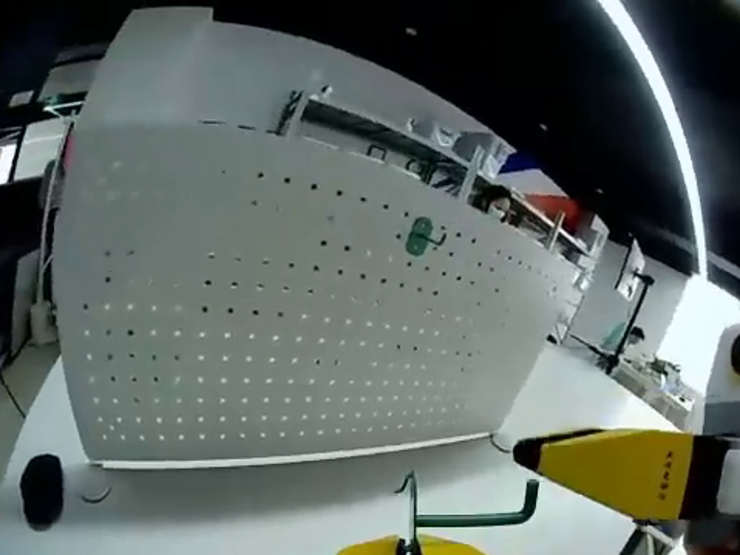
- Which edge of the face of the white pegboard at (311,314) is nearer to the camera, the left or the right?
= left
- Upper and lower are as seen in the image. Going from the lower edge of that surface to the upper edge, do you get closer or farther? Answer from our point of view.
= closer
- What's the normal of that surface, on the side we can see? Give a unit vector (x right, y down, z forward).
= x=0.41, y=0.29, z=-0.87
